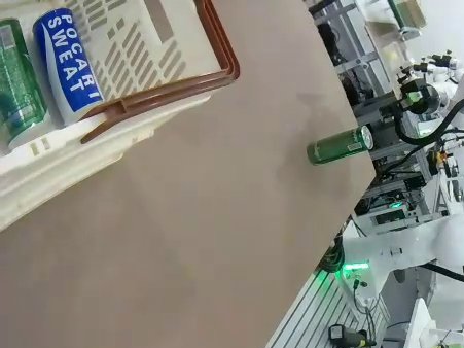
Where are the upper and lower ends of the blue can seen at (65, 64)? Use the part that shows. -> (51, 10) and (83, 118)
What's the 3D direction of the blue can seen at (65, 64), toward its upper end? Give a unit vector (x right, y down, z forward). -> (-0.40, -0.92, -0.06)
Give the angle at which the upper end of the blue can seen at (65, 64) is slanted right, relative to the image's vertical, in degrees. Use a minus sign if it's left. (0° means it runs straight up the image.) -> -16
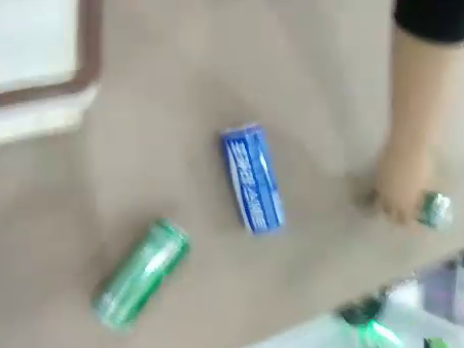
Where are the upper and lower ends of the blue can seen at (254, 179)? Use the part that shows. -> (239, 126) and (269, 232)
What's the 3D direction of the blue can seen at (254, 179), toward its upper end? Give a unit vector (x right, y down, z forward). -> (-0.28, -0.94, -0.18)
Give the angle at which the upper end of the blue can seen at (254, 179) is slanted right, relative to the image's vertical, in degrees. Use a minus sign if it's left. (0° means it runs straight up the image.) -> -16
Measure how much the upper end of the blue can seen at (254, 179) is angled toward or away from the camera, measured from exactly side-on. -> 13 deg toward the camera
